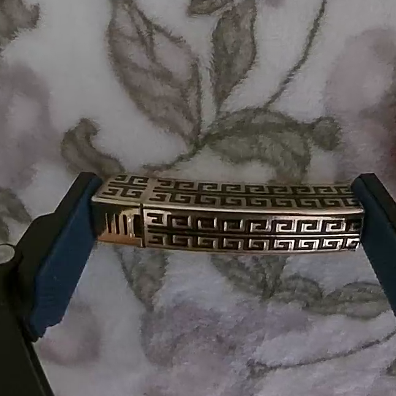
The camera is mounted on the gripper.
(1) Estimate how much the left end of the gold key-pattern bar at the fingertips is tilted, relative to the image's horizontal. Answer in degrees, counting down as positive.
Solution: -3
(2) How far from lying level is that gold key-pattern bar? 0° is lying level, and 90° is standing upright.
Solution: 1°.
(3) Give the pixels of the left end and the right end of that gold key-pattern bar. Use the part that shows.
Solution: (91, 205) and (363, 218)
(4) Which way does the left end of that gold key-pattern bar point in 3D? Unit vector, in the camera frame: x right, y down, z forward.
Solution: x=-1.00, y=-0.06, z=0.06
